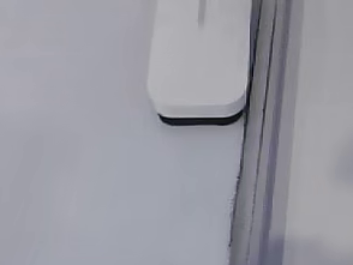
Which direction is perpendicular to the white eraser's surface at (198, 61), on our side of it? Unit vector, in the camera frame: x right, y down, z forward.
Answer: [-0.14, -0.59, -0.80]
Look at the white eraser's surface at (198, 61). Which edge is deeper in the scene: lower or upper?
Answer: upper
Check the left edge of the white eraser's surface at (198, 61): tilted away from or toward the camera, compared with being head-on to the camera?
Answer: away
